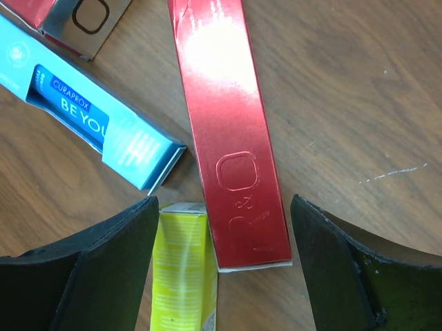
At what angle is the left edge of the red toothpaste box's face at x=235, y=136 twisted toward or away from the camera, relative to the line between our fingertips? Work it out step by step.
Normal (right, down, forward): x=-0.17, y=0.04, z=-0.98
Line between the fingertips: x=1.00, y=0.00, z=-0.02
Result: Away by 9°
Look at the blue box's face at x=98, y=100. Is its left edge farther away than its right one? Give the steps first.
Normal (right, down, forward): x=-0.12, y=0.01, z=-0.99
Result: Yes
